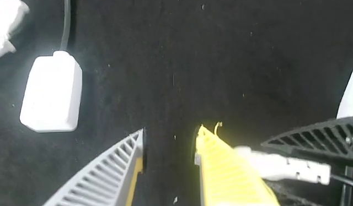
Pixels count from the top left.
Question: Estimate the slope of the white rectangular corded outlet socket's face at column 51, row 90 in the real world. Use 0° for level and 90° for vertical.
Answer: 5 degrees.

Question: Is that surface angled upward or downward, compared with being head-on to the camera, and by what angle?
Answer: 23 degrees upward.

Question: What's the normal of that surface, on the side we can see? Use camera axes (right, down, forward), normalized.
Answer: (0.12, -0.33, -0.93)

